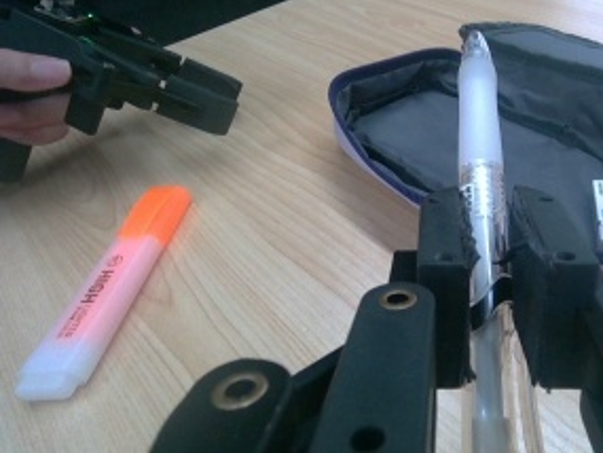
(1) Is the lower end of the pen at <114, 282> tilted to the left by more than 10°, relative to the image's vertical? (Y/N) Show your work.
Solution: Ends: lower <41, 402>; upper <172, 183>
Result: Y
